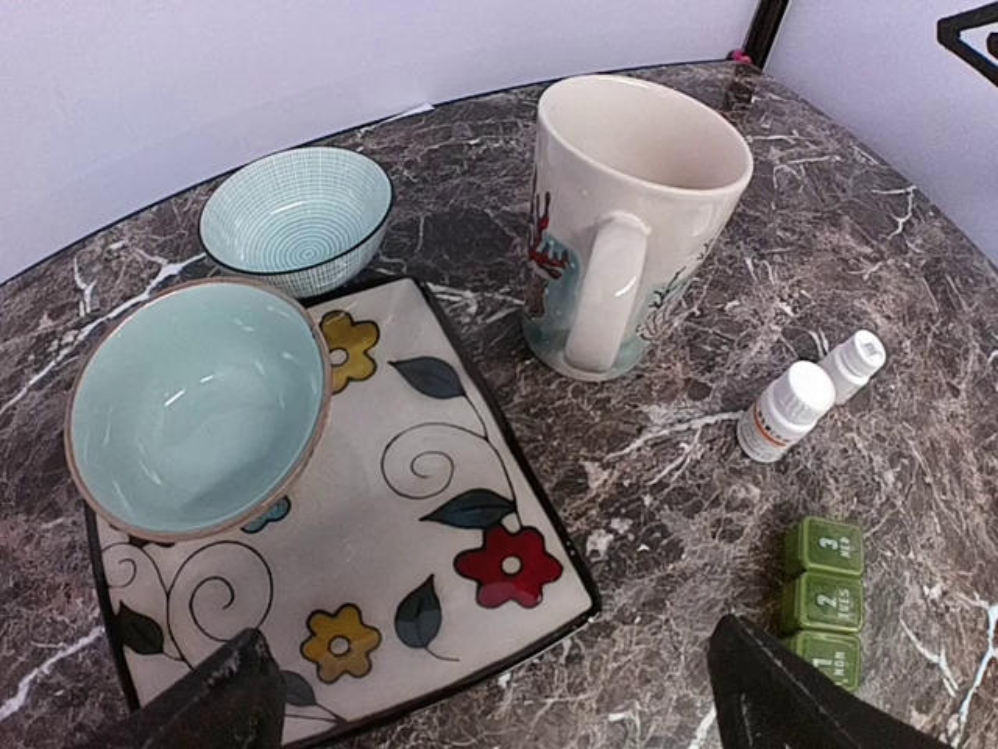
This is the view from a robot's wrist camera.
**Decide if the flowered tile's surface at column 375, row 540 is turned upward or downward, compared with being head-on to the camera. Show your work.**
Normal (right, down, forward): x=0.07, y=-0.55, z=-0.83
Result: Upward

